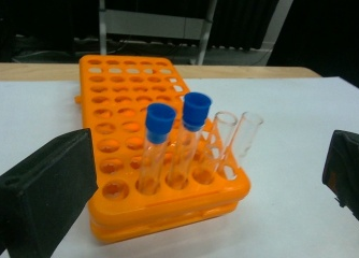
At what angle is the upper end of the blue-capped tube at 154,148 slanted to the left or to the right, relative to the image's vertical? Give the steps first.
Ends: upper 162,103; lower 146,194
Result: 10 deg right.
